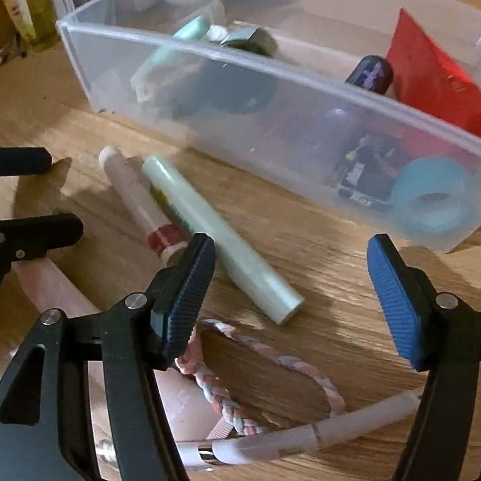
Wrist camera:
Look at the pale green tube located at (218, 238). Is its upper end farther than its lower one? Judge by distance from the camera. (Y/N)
Y

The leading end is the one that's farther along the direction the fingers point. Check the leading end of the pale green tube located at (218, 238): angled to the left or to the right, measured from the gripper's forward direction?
Left

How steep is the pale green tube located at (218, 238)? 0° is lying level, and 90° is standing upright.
1 deg

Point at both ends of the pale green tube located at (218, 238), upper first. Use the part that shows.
(150, 156) and (292, 314)

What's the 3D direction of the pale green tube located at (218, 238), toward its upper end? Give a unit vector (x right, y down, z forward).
[-0.63, -0.66, 0.40]

